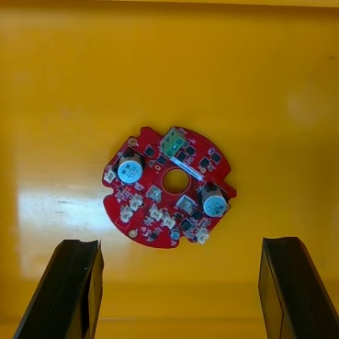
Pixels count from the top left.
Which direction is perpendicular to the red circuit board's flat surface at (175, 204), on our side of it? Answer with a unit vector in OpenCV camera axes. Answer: x=0.06, y=0.38, z=-0.92
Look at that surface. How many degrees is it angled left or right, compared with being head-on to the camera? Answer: 5° right
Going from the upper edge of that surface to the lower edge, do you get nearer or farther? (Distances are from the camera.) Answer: Farther
